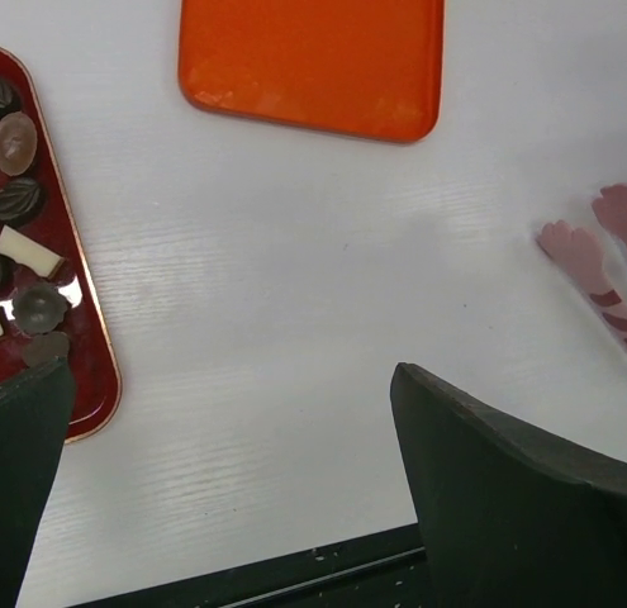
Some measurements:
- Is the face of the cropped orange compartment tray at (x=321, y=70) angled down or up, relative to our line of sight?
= up
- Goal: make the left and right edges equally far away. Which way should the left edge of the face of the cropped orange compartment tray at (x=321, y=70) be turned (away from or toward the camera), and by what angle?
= turn it away from the camera by 21 degrees
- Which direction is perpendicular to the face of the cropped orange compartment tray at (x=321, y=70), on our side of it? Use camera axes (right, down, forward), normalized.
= [0.32, -0.10, -0.94]
